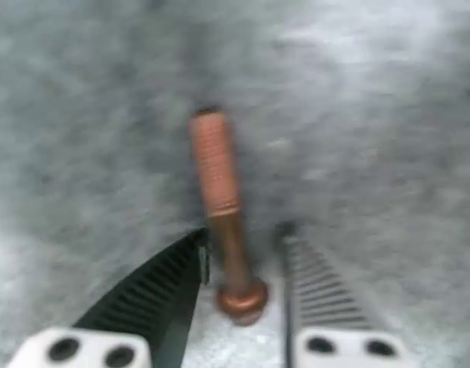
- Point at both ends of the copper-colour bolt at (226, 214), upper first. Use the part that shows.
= (205, 110) and (247, 324)
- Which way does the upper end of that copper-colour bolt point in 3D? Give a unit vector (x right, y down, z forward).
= [-0.16, -0.90, -0.42]
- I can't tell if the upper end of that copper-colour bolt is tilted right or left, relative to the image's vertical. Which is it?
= Left
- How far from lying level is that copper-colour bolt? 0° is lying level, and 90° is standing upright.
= 6°
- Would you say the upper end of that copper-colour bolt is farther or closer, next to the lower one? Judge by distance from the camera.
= Closer
